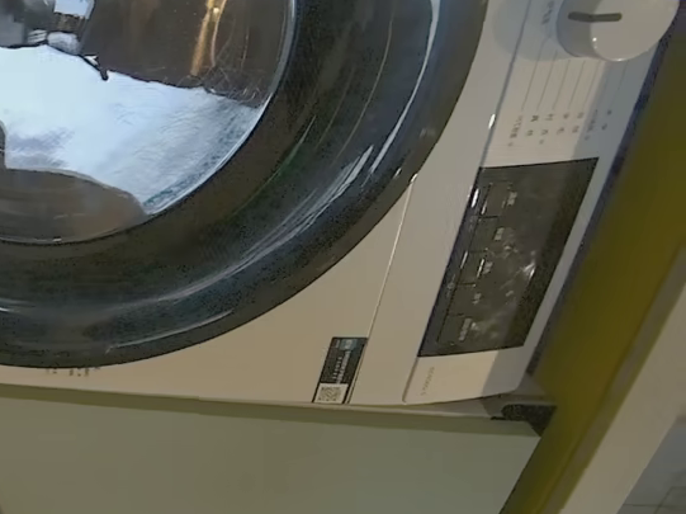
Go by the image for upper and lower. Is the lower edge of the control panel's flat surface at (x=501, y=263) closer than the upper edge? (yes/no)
no
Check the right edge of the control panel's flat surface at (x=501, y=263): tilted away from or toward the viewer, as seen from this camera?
away
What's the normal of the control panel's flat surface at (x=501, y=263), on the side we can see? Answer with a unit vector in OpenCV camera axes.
[0.47, 0.47, -0.75]
